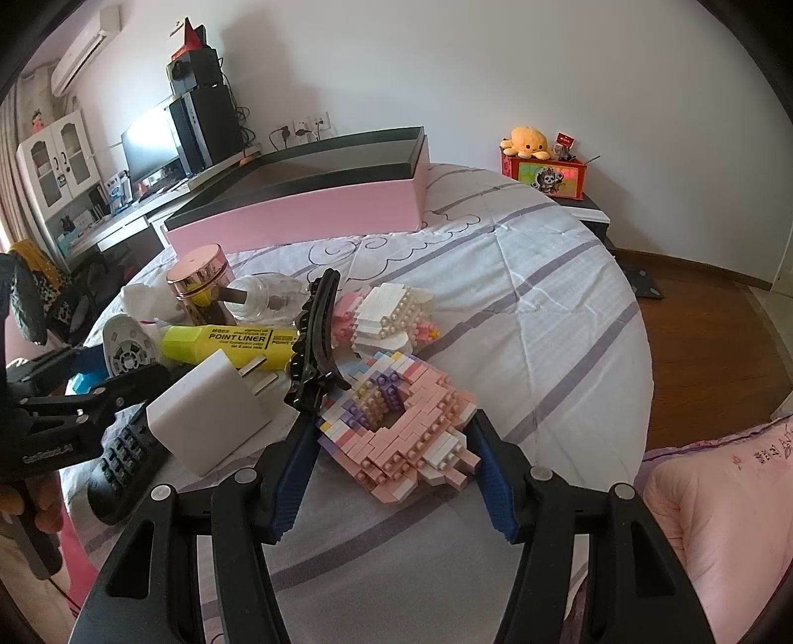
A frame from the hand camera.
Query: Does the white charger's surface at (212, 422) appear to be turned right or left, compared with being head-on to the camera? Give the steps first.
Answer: Normal (right, down, forward): (0.64, 0.20, -0.74)
Result: right
